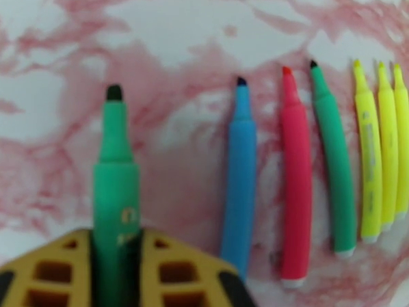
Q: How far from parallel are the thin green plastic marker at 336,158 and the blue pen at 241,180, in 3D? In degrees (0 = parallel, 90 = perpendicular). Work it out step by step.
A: Ends: upper 313,60; lower 341,258
Axis, lower to upper (right, down, forward): (-0.13, -0.98, 0.14)
Other ends: upper 239,77; lower 231,280
Other axis, lower to upper: (0.02, -0.98, 0.20)
Result: 9°
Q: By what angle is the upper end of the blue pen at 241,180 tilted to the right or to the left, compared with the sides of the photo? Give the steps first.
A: Ends: upper 239,77; lower 231,280
Result: Right by 2°
